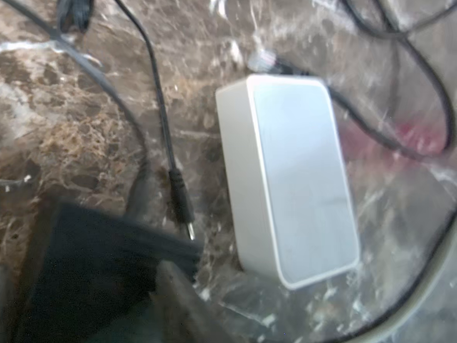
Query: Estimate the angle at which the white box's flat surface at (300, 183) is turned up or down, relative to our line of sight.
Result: 4° up
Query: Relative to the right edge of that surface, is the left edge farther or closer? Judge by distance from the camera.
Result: closer
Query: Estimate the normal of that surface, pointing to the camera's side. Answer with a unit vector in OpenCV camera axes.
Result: (0.74, -0.04, -0.67)
